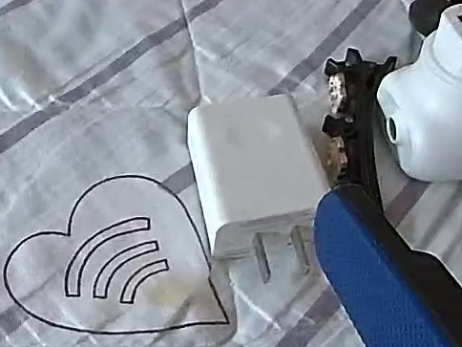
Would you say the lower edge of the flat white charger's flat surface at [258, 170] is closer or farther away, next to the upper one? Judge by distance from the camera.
closer

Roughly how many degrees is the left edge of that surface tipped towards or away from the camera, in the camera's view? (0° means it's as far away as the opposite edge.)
4° towards

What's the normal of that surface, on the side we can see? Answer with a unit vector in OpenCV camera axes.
(0.02, -0.61, -0.80)

